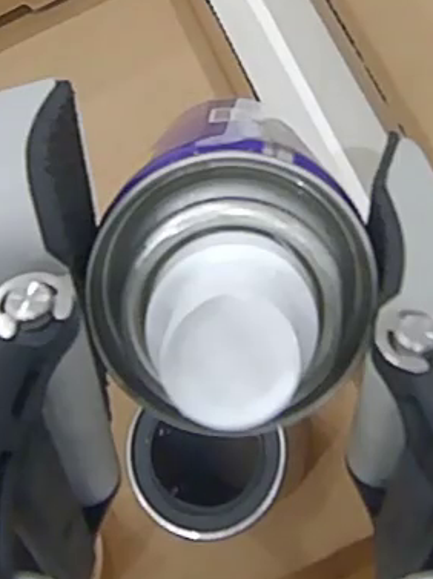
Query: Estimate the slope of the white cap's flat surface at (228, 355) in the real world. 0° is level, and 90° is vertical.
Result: 9 degrees
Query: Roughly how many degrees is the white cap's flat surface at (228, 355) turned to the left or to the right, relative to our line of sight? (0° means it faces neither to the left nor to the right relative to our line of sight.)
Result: to the left by 7 degrees
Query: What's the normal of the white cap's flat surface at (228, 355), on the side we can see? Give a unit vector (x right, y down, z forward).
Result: x=-0.15, y=-0.03, z=-0.99
